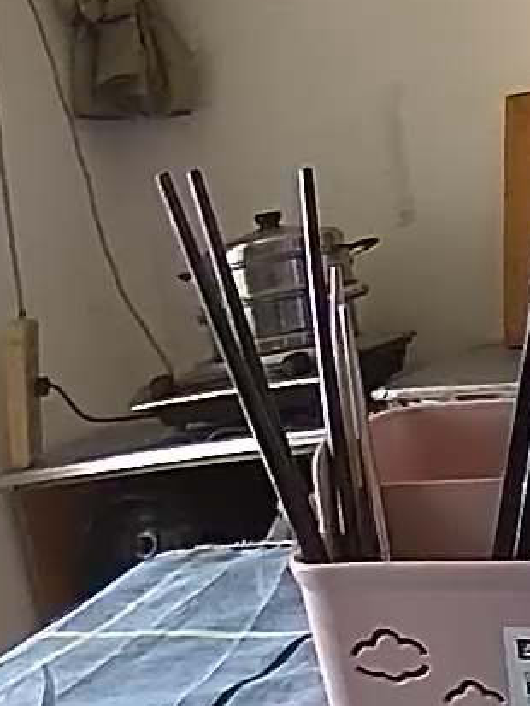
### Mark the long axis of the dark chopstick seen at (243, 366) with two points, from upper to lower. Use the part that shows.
(173, 168) and (318, 564)

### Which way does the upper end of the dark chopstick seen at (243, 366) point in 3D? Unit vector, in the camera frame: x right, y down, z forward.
[-0.35, -0.94, 0.03]

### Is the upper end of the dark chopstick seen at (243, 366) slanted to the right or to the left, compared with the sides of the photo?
Left.

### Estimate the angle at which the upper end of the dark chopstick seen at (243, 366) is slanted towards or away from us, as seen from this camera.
2 degrees away.

